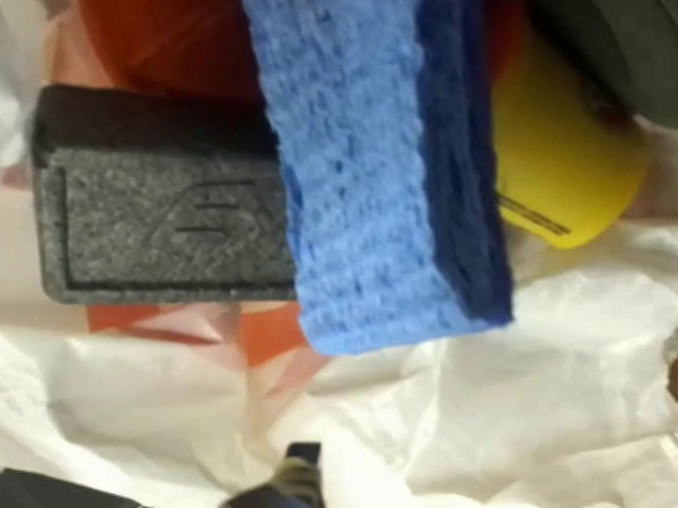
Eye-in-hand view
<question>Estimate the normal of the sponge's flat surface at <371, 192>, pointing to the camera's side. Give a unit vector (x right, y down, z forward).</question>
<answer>[-0.83, 0.08, -0.55]</answer>
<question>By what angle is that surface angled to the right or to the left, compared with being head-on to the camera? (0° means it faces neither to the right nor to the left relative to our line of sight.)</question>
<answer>54 deg left</answer>
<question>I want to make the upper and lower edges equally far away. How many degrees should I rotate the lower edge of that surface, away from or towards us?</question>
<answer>turn it 3 deg towards us</answer>
